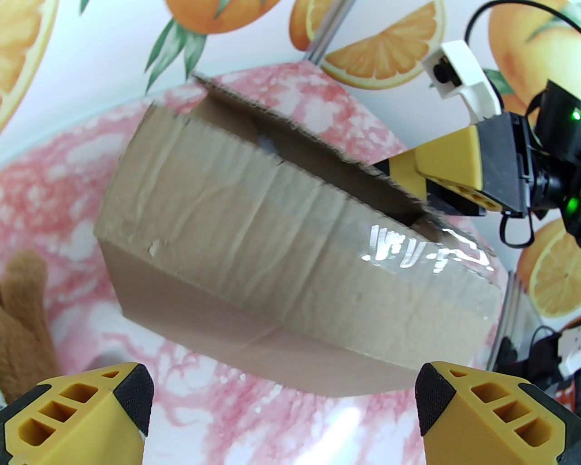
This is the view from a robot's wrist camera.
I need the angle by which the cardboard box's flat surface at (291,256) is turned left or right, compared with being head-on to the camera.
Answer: right by 7°
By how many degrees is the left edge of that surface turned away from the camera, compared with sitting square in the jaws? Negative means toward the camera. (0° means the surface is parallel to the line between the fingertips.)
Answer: -2
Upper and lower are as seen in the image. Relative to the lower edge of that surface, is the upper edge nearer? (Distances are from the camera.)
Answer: yep
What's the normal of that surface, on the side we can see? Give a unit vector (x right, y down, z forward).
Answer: [0.12, 0.16, -0.98]
